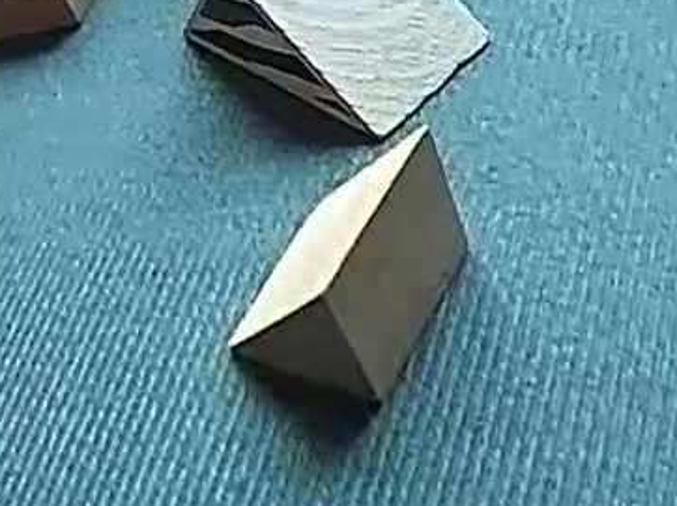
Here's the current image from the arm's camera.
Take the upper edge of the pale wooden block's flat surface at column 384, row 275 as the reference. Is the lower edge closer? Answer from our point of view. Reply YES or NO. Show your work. Normal (right, down, forward): x=0.81, y=0.22, z=-0.55
Result: NO
